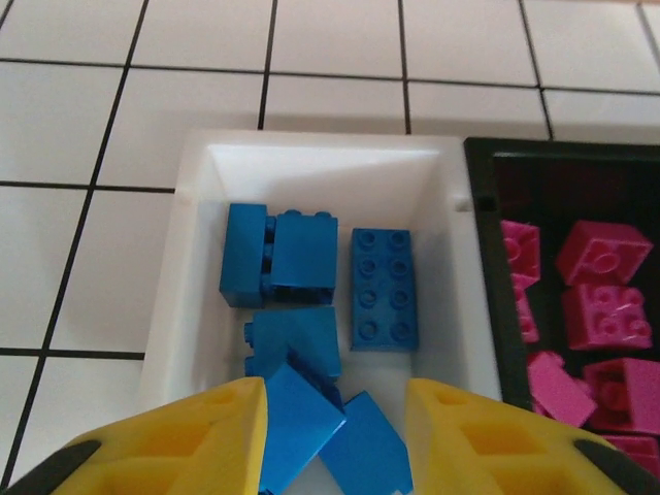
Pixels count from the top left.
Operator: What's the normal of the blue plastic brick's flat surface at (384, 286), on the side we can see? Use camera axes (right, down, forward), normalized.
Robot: (0.03, -0.38, -0.92)
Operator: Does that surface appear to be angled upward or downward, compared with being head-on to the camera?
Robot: Up.
